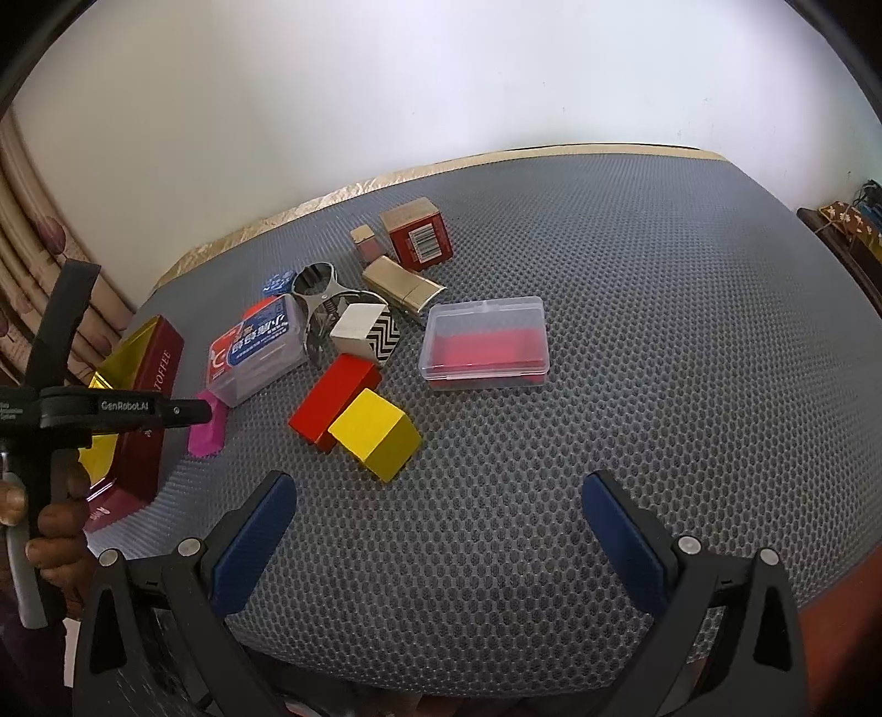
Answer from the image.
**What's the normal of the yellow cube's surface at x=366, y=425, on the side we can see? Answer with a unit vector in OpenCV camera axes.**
x=-0.24, y=-0.60, z=-0.76

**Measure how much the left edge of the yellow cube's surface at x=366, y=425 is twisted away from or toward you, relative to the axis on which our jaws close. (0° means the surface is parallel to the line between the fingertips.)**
away by 14 degrees

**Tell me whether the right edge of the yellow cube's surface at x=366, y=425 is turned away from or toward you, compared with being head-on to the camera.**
toward

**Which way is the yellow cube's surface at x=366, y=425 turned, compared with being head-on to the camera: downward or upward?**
up

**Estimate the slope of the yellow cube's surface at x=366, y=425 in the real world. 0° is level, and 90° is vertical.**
2 degrees

